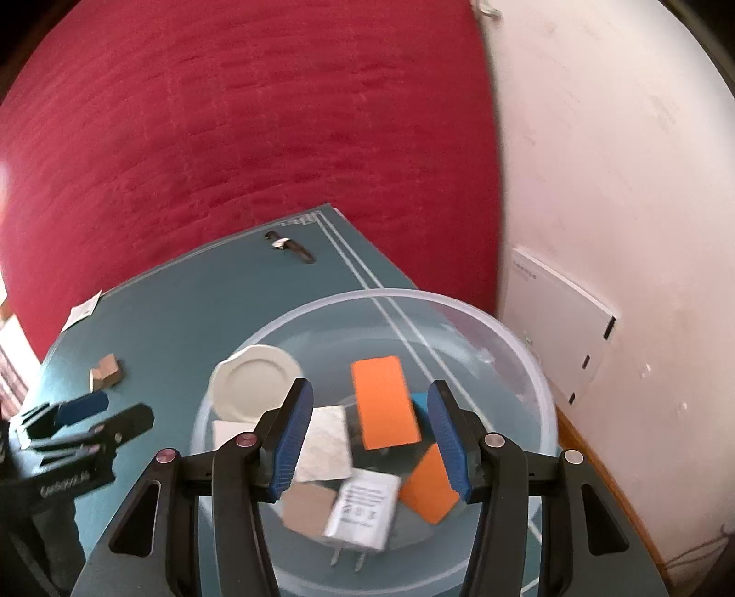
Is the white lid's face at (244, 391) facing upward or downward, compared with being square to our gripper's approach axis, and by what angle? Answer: 16° upward.
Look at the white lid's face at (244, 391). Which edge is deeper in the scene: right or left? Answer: The right edge.
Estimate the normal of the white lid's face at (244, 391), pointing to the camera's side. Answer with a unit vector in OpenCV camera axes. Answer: (0.59, -0.05, -0.81)
